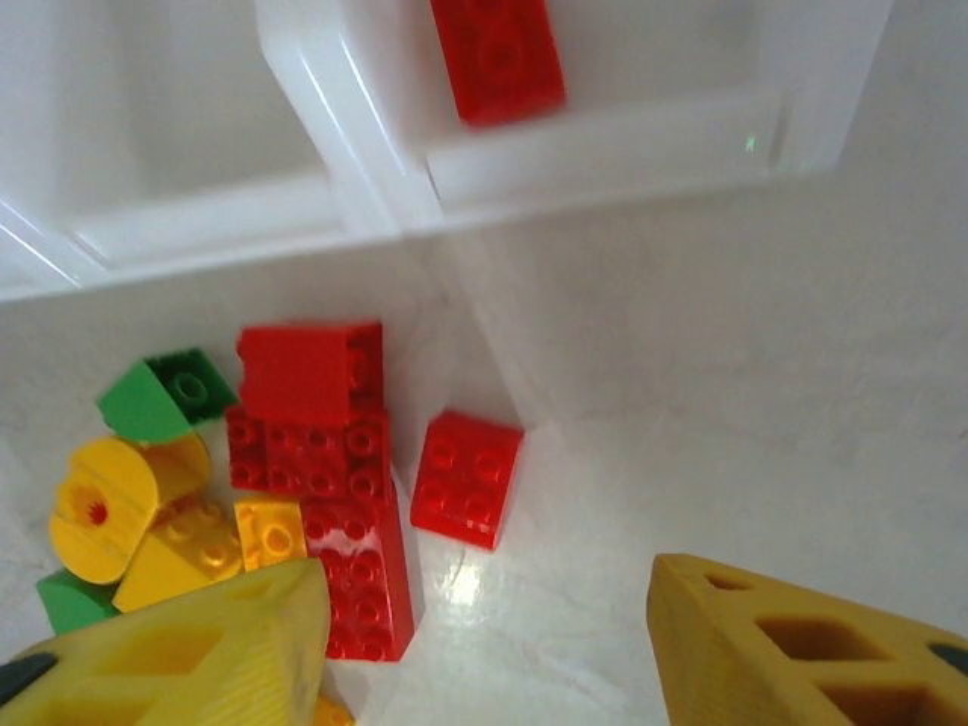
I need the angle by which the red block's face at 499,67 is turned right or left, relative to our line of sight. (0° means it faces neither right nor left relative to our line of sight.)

Left by 9 degrees

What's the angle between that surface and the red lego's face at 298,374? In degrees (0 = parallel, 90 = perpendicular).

3 degrees

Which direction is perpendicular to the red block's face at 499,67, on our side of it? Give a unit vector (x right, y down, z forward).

(-0.17, 0.13, -0.98)

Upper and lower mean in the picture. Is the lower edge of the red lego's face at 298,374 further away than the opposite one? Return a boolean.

True

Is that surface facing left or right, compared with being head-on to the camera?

Left

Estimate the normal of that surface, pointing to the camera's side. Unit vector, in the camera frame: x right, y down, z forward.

(-0.21, 0.17, -0.96)

